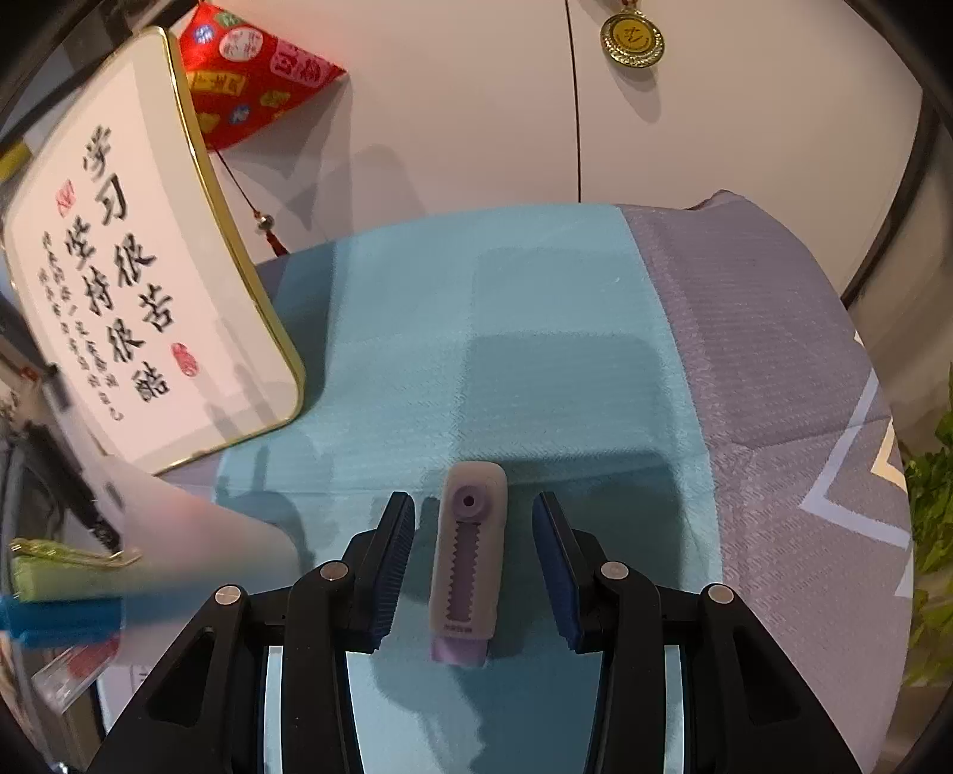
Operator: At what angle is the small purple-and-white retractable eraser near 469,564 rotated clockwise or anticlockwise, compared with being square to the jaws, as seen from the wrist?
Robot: clockwise by 8 deg
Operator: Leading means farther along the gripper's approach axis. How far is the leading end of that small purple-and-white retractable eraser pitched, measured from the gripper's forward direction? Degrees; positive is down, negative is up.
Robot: -53
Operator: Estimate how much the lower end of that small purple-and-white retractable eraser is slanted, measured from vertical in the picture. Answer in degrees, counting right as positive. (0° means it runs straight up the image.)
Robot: -7
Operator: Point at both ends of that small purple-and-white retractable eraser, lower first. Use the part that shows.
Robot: 456,665 and 481,460
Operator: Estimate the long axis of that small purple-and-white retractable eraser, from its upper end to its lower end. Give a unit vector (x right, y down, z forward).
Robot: x=-0.11, y=0.90, z=-0.43
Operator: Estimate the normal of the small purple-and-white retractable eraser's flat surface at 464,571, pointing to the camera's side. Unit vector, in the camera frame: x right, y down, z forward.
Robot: x=-0.16, y=-0.44, z=-0.88
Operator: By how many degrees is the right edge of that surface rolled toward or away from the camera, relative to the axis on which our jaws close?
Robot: toward the camera by 10 deg
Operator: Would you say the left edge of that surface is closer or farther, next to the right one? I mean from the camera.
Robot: farther
